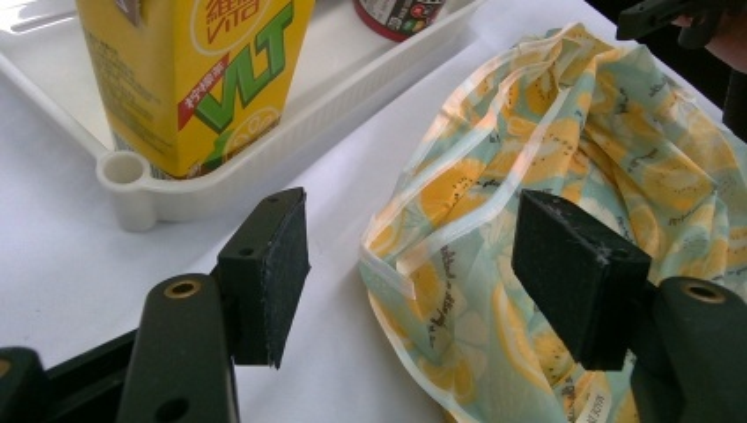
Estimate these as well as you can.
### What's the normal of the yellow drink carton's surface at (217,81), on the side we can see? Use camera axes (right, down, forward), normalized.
x=0.77, y=0.64, z=-0.03

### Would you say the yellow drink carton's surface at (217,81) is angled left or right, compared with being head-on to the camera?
Right

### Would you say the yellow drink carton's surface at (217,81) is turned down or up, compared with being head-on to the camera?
Down

